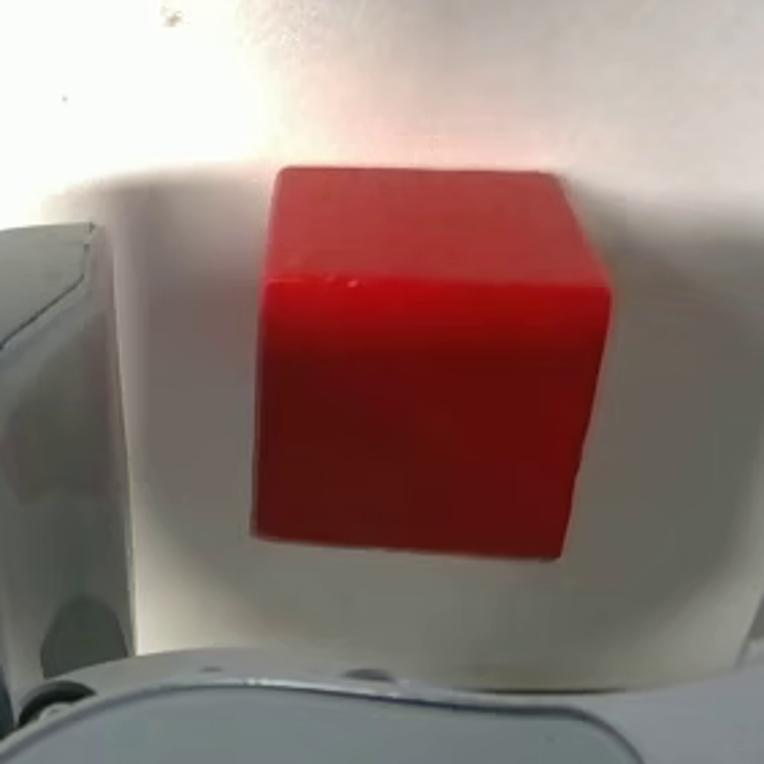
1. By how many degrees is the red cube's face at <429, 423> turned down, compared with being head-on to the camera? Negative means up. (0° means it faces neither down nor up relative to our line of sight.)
28
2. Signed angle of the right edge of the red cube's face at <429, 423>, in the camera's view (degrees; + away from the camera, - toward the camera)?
6
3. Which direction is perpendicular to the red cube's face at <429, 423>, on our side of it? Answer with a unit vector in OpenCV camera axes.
x=0.06, y=0.43, z=-0.90
